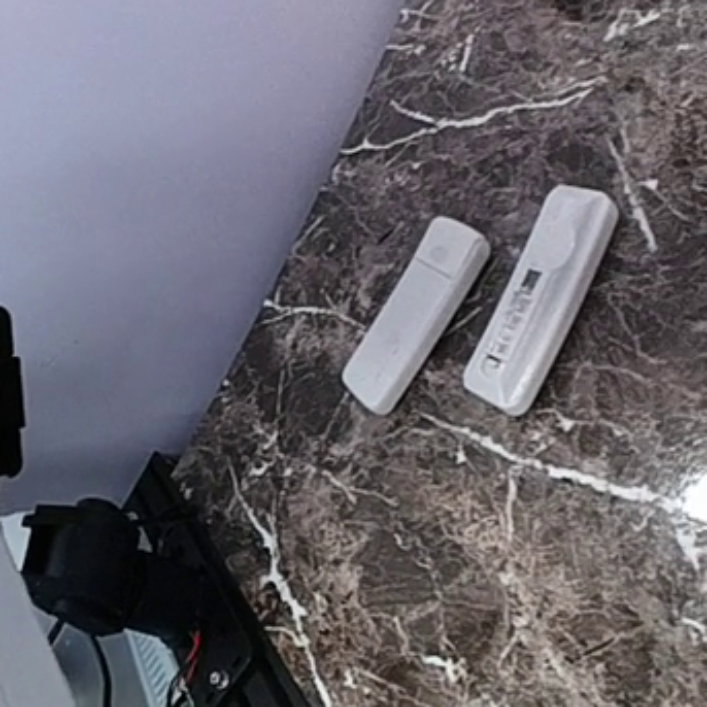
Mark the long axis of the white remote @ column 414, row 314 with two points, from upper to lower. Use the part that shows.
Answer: column 468, row 225 and column 357, row 400
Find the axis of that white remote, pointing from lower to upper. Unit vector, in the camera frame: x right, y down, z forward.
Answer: [0.56, -0.82, -0.11]
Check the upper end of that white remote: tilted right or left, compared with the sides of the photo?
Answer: Right.
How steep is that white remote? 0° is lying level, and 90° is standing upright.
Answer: 0 degrees.
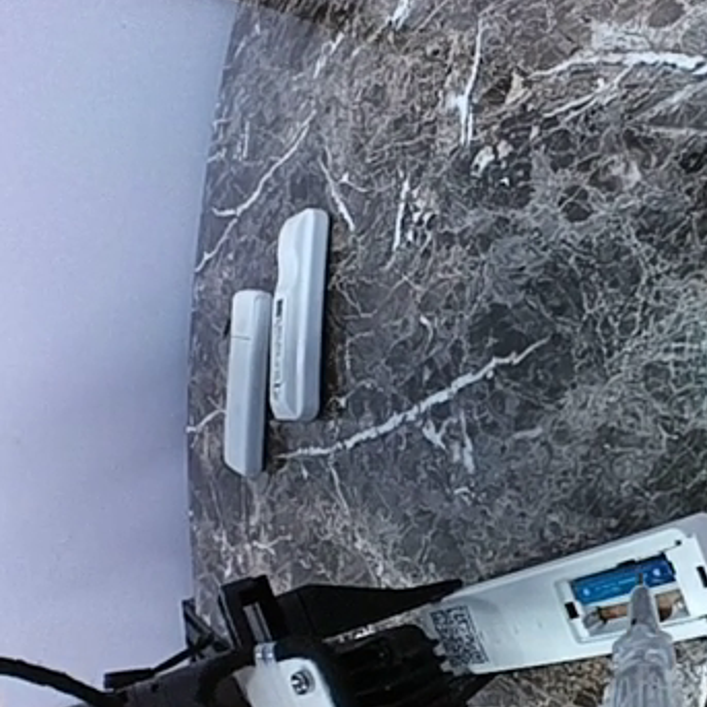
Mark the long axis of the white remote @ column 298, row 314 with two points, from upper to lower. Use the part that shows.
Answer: column 307, row 208 and column 293, row 420
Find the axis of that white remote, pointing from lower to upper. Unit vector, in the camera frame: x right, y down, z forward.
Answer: [0.04, -0.99, 0.10]
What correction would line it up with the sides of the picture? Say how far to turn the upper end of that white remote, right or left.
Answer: Turn it left by 4 degrees.
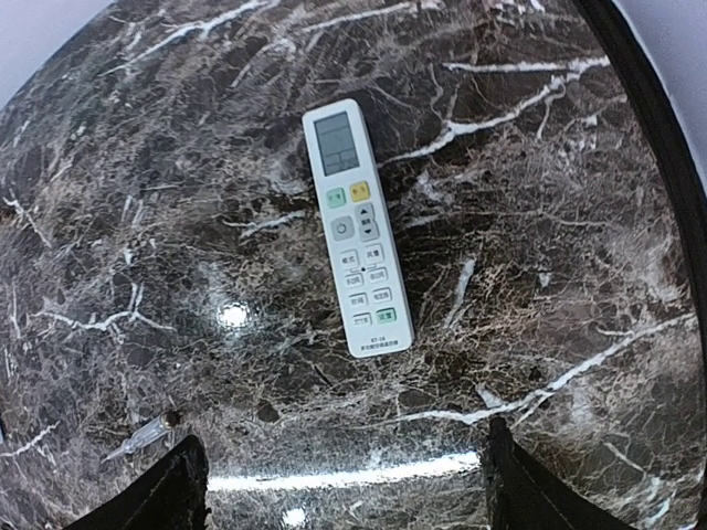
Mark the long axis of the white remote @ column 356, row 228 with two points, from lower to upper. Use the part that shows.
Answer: column 382, row 354 and column 329, row 103
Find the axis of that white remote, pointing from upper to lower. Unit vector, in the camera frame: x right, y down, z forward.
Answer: [0.20, 0.97, -0.11]
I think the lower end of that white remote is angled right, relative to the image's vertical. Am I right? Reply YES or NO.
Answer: YES
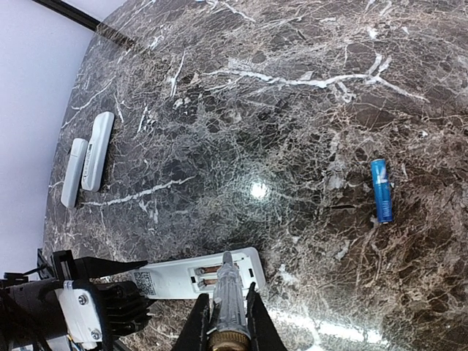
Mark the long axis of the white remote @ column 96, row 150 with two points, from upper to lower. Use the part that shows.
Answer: column 106, row 111 and column 89, row 190
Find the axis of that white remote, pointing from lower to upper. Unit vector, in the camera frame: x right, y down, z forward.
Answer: [0.12, -0.98, 0.15]
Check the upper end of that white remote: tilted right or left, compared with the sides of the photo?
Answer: Right.
